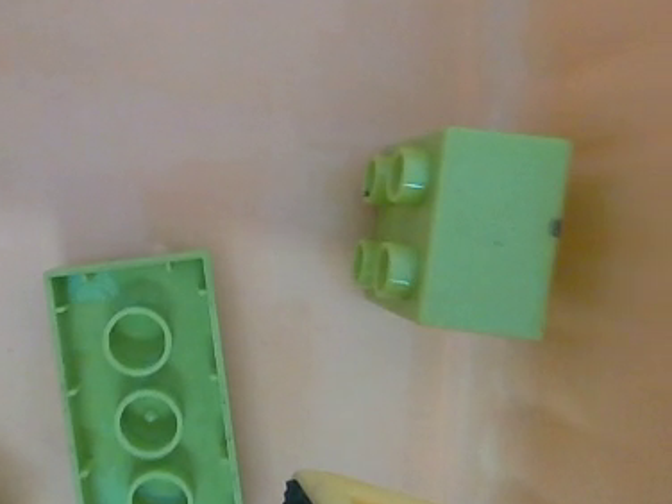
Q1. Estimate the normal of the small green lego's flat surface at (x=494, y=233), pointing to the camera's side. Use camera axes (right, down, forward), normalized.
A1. x=0.18, y=0.05, z=-0.98

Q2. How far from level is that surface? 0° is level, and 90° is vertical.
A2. 1 degree

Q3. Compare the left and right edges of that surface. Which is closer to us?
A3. the left edge

